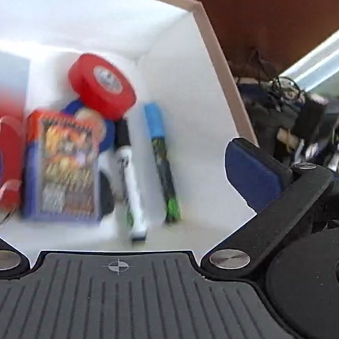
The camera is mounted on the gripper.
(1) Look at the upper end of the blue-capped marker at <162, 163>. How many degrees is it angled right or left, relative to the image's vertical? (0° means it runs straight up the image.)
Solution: 12 deg left
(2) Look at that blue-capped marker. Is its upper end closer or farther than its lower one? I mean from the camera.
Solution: Farther
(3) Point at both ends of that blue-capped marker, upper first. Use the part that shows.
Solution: <150, 103> and <175, 222>
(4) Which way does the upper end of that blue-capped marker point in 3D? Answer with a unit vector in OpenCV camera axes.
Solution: [-0.21, -0.96, 0.17]
